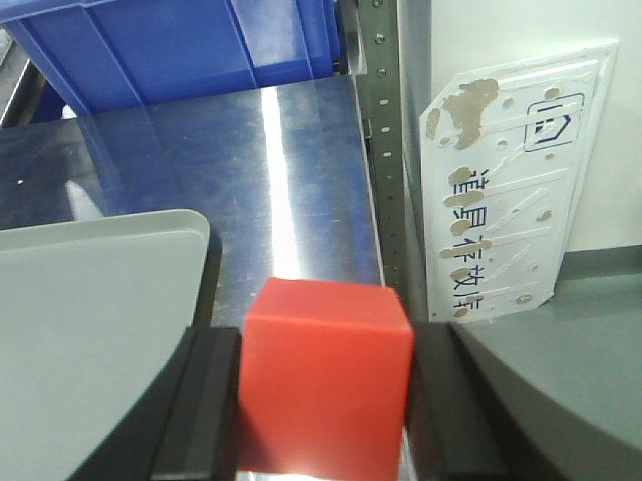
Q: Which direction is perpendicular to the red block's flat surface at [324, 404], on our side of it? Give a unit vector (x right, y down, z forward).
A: [-0.01, 0.18, -0.98]
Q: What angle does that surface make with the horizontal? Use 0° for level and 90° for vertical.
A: 53 degrees.
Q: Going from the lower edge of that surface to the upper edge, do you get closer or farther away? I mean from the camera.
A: Closer.
